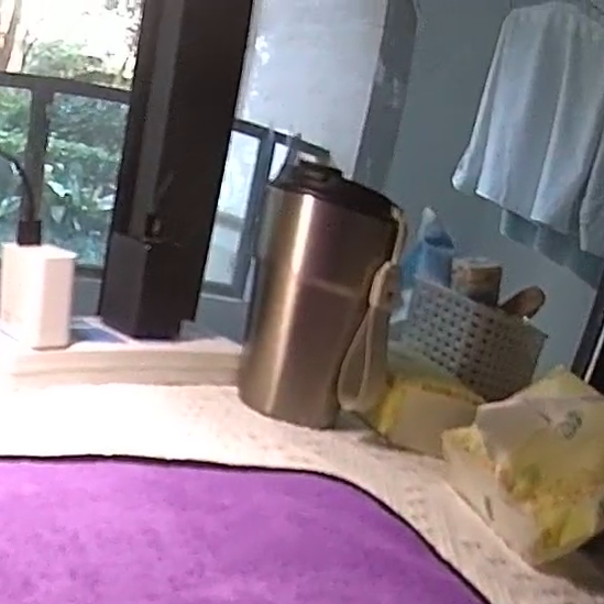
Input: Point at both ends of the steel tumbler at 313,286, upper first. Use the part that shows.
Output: 348,156 and 272,418
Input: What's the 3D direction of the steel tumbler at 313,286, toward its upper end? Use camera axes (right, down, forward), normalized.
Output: [0.31, -0.94, -0.14]
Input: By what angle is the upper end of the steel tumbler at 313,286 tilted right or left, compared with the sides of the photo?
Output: Right by 16°.
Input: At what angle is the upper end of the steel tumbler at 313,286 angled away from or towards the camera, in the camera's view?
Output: Towards the camera by 7°.
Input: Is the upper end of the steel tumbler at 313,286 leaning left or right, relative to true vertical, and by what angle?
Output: Right by 1°.
